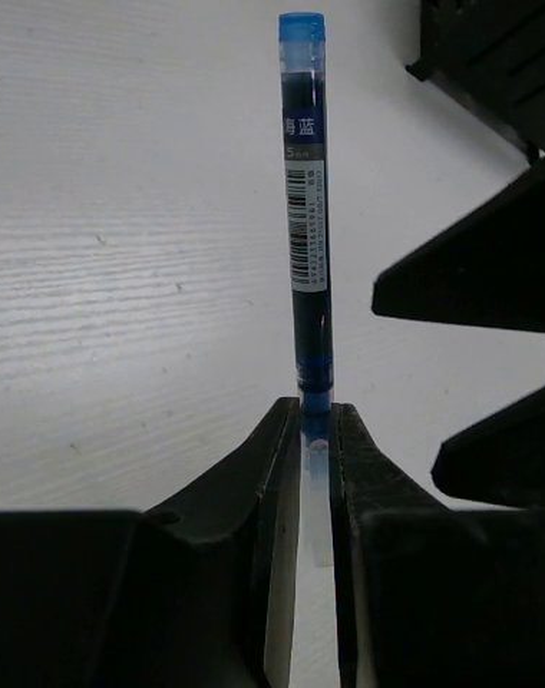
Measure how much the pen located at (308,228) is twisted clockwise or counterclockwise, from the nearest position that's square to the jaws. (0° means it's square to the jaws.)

counterclockwise by 1°

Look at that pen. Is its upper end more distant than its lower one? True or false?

false

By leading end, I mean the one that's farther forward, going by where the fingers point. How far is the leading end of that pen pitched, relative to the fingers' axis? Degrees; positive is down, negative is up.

-64

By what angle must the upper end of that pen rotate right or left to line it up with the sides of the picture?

turn it right by 2°

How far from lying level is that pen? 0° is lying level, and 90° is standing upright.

31°

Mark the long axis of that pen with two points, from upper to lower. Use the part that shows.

(300,13) and (315,415)

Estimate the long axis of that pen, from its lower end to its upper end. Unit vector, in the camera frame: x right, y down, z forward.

x=-0.06, y=-0.91, z=-0.41

